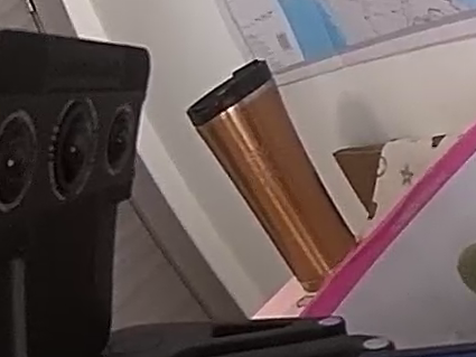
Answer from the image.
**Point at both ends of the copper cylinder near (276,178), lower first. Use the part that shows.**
(336,275) and (223,78)

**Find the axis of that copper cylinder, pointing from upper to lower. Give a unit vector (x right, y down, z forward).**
[0.53, 0.82, 0.23]

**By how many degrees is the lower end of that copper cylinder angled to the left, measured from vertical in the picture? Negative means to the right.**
-30

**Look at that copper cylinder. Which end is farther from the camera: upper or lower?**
lower

